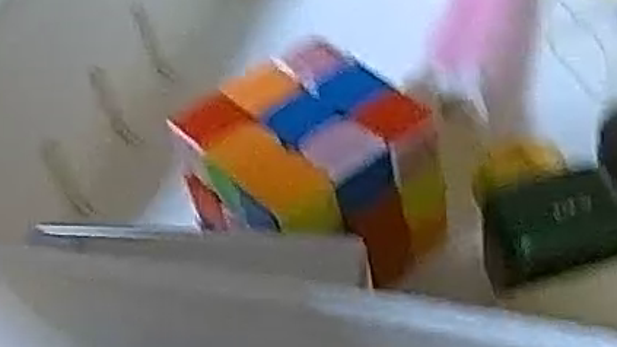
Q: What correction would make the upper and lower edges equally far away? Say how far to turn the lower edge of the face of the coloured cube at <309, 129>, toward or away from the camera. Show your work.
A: Normal (right, down, forward): [-0.17, -0.71, -0.69]
Result: turn it away from the camera by 49°
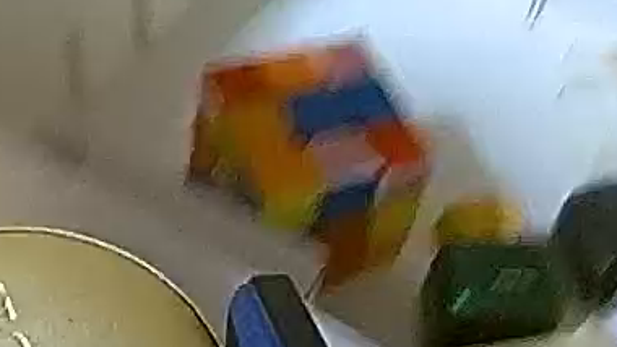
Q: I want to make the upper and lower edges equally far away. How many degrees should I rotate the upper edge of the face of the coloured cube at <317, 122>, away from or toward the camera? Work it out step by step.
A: Normal (right, down, forward): [0.13, -0.64, -0.75]
Result: turn it toward the camera by 43°
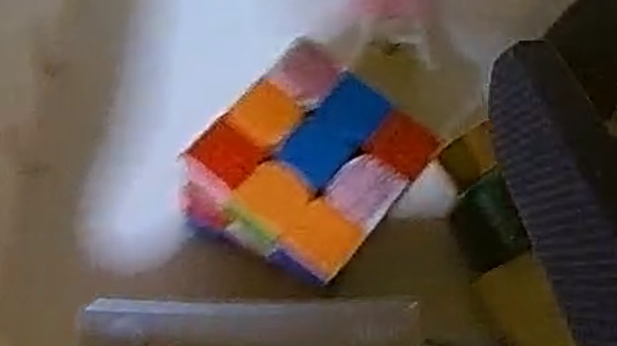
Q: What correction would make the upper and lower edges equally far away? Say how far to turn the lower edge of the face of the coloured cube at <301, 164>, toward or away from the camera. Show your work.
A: Normal (right, down, forward): [0.11, -0.30, -0.95]
Result: turn it away from the camera by 18°
